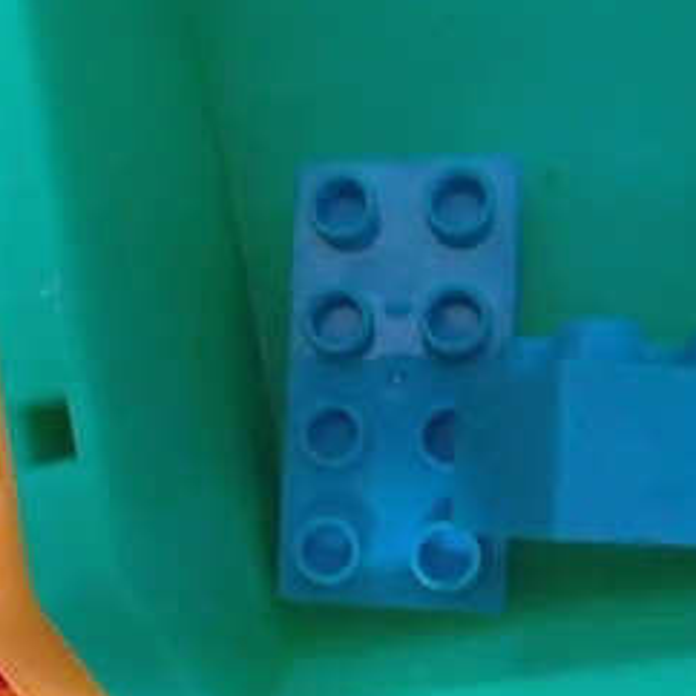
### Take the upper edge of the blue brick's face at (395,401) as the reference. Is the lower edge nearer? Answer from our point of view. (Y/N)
Y

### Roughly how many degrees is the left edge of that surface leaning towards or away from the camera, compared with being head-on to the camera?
away by 4 deg

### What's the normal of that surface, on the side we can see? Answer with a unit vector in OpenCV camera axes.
[-0.12, -0.23, -0.97]

